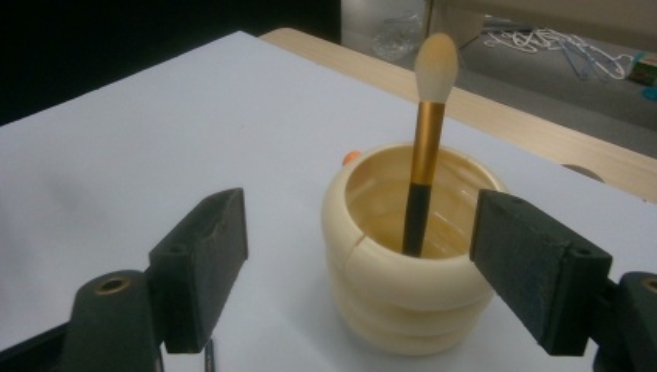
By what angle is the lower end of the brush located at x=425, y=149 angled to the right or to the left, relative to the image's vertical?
left by 8 degrees
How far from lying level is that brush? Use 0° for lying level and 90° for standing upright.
56 degrees
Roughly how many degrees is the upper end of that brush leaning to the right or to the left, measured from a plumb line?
left by 5 degrees
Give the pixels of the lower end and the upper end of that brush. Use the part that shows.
x=410, y=255 and x=441, y=34
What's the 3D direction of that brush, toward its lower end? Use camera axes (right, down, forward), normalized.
(-0.08, 0.97, 0.23)
